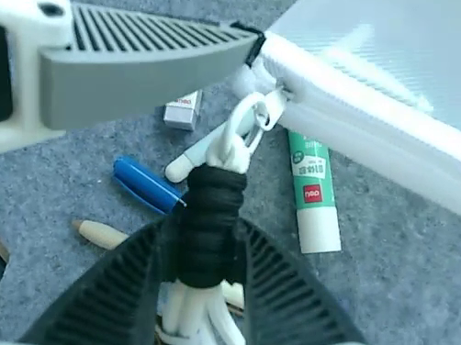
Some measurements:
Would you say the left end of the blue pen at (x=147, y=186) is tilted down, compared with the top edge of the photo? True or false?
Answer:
False.
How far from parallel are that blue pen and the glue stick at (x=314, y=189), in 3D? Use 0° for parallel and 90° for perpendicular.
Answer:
51°.
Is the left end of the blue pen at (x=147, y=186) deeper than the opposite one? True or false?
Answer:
True.
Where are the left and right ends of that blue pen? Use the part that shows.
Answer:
(x=113, y=162) and (x=180, y=210)
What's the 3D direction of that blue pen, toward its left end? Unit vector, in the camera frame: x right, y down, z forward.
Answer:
[-0.82, -0.56, 0.14]
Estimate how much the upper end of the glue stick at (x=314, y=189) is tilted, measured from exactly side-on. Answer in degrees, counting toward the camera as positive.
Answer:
-7
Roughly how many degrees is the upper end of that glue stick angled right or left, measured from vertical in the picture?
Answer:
7° left.
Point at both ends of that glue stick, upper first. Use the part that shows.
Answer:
(x=307, y=129) and (x=321, y=252)
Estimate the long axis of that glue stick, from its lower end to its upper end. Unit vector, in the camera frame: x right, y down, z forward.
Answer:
[-0.07, -0.98, 0.17]
